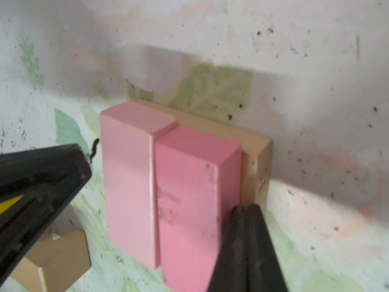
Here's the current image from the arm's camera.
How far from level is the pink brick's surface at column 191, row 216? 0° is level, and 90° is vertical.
0°
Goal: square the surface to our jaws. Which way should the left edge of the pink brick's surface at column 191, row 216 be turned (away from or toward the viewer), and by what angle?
Turn it 28° toward the viewer
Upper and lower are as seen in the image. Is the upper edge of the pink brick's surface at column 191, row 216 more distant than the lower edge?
No
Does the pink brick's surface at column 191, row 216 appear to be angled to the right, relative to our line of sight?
No
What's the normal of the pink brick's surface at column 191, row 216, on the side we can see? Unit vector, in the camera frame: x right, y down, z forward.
x=-0.60, y=0.41, z=-0.69
